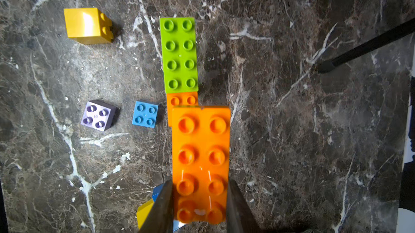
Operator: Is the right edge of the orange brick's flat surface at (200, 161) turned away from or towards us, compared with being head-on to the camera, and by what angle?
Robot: Away by 2°.
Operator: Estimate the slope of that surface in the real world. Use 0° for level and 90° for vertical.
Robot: 7°.
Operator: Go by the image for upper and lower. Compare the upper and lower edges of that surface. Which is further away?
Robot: Lower.
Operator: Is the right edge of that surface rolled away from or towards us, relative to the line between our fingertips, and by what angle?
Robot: 0°.
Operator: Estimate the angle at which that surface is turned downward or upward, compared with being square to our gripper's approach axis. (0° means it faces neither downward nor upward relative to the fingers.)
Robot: Up by 22°.
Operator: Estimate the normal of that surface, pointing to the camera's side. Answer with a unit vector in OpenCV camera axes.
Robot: x=0.07, y=0.18, z=-0.98
